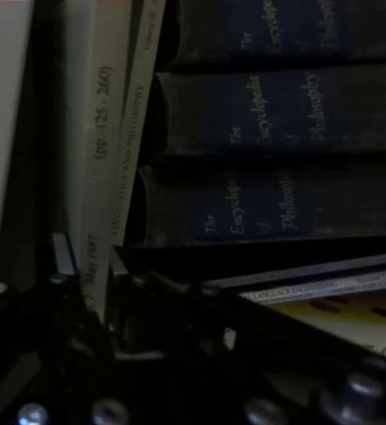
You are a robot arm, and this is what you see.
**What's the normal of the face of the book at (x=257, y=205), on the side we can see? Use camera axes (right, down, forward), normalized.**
x=0.43, y=-0.13, z=-0.89

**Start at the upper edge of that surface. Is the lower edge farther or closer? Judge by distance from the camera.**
closer

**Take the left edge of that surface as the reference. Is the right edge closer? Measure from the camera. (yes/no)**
no

